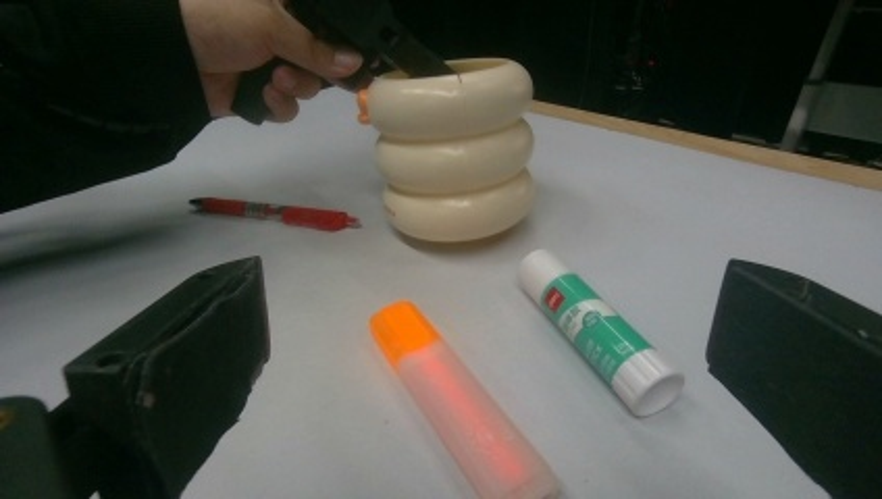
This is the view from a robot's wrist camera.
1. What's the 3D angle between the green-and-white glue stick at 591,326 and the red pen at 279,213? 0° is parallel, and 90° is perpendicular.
51°
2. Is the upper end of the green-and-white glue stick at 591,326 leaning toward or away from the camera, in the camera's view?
Away
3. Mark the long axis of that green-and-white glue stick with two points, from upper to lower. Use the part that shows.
524,257 and 667,406
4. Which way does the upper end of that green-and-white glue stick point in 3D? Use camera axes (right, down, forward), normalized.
[-0.36, -0.51, 0.78]
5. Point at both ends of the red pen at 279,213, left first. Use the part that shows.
190,202 and 359,223
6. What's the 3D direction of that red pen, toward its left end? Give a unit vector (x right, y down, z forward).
[-0.95, -0.13, 0.28]
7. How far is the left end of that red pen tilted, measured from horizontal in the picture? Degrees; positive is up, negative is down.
7
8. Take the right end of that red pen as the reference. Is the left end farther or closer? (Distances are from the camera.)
Farther
